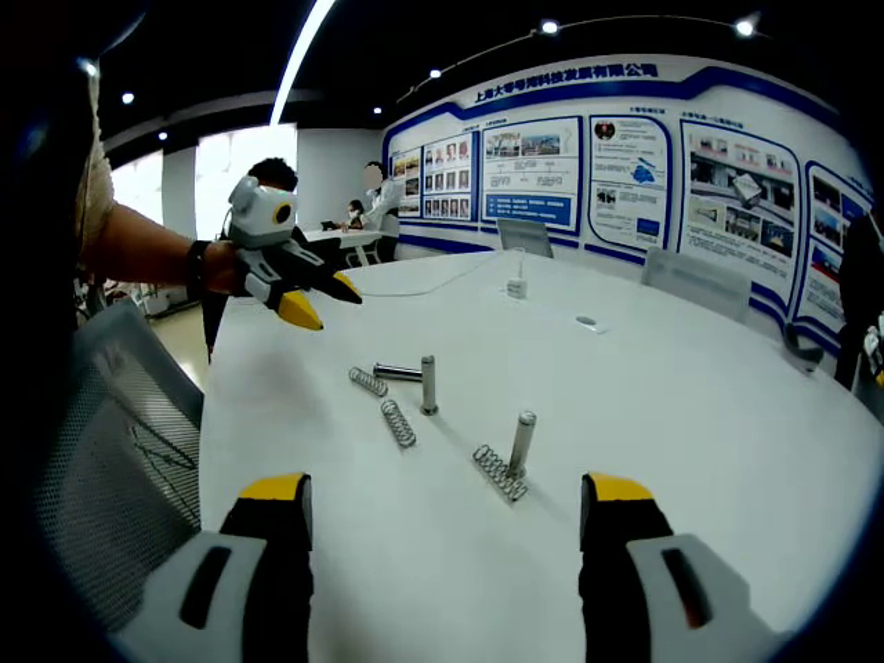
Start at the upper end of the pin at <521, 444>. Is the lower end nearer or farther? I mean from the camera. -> farther
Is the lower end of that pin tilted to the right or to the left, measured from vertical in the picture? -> to the left
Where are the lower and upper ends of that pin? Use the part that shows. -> <513, 478> and <529, 411>
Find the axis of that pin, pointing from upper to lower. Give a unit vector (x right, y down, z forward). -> [0.00, 0.92, 0.40]
